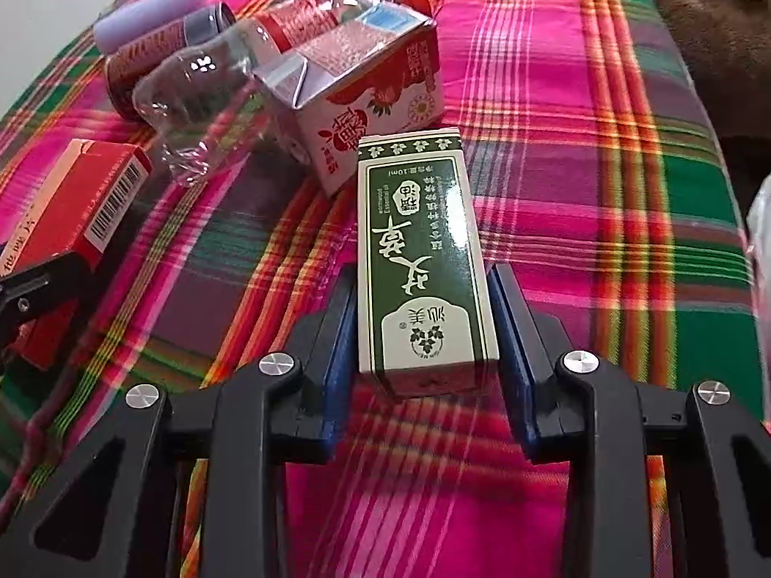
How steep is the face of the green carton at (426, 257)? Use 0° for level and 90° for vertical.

3 degrees.

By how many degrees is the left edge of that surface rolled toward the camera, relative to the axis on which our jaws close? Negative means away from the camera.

-6

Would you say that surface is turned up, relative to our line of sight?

Yep.

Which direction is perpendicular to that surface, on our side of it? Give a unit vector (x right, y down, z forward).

[-0.16, -0.43, -0.89]

